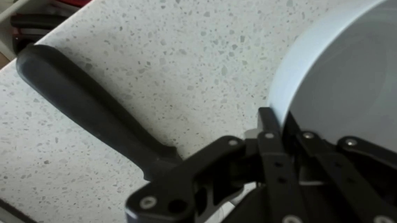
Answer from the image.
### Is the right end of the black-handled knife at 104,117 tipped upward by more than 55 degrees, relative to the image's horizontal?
no

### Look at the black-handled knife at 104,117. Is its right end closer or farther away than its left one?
farther away

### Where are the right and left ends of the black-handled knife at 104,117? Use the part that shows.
171,173 and 22,50

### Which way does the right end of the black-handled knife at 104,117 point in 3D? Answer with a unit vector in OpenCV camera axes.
(0.64, 0.67, 0.38)

